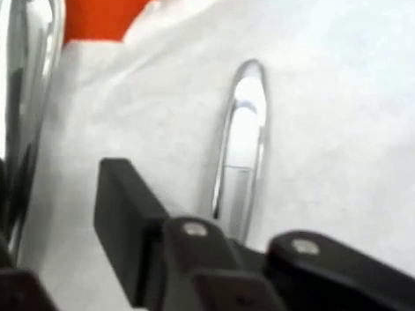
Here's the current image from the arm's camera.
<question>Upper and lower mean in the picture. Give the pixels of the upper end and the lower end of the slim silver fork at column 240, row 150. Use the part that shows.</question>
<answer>column 255, row 60 and column 225, row 239</answer>
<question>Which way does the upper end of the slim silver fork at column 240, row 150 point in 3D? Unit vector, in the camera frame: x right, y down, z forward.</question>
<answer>[0.16, -0.99, 0.04]</answer>
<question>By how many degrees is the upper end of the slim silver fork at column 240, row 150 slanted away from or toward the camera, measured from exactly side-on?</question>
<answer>3 degrees away</answer>
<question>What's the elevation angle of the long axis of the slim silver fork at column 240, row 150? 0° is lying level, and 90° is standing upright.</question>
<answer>0 degrees</answer>
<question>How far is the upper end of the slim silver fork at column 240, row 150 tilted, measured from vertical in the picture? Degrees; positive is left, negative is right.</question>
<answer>-9</answer>
